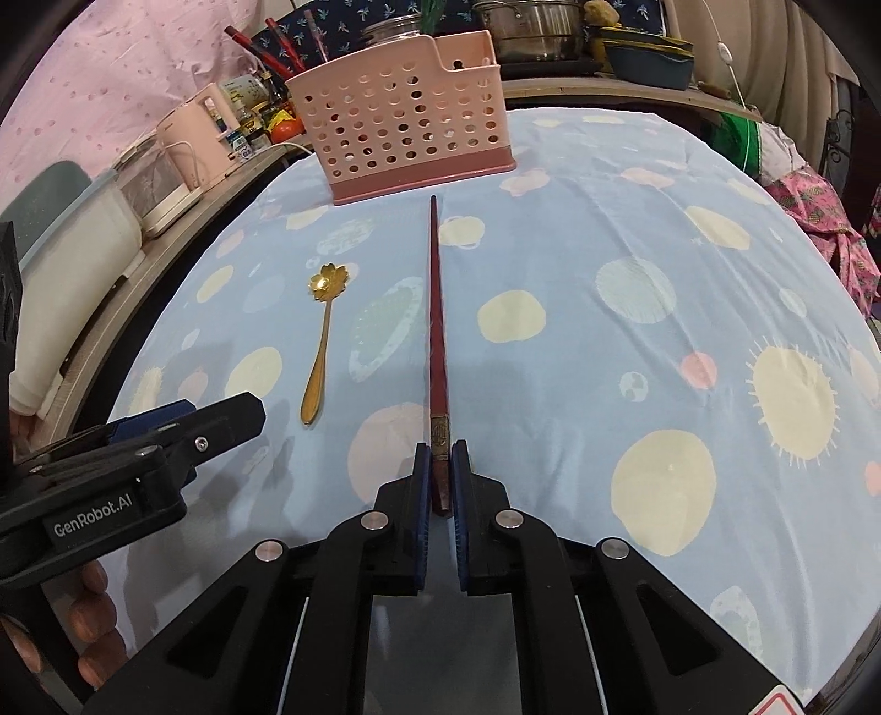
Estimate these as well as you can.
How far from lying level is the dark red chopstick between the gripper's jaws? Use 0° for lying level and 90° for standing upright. 2°.
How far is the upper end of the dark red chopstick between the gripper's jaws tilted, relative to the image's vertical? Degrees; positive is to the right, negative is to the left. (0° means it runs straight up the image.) -2
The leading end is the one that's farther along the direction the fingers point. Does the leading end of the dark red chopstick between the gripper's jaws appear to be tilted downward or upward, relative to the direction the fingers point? Up.
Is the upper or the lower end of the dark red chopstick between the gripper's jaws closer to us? Lower.
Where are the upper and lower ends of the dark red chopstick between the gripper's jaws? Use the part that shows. 433,195 and 442,516
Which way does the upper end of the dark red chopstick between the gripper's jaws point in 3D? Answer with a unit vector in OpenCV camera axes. (-0.03, -0.77, 0.64)
